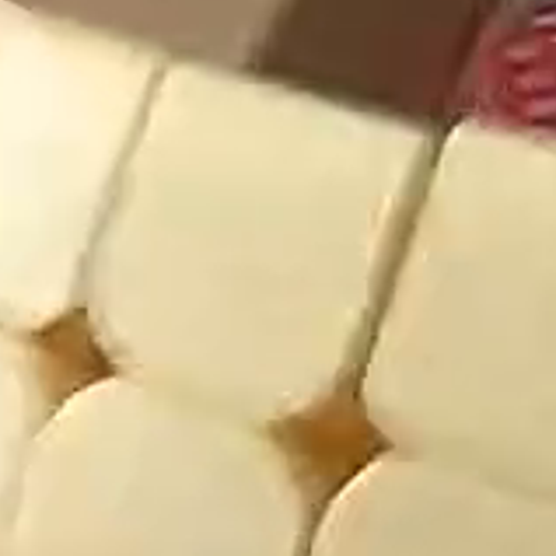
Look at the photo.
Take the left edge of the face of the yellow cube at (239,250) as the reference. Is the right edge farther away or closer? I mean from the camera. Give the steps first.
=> Normal (right, down, forward): (-0.51, -0.21, -0.83)
Result: Closer.
